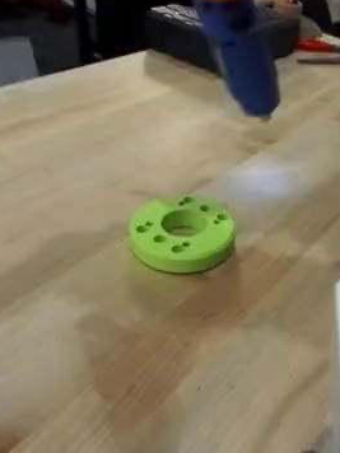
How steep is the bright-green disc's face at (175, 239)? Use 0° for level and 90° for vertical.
1°
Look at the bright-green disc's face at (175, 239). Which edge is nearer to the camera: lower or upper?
lower
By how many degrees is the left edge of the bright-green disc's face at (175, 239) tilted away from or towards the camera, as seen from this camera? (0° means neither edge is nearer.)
1° away
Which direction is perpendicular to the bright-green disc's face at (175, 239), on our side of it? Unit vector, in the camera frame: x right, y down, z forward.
[-0.02, -0.78, -0.63]
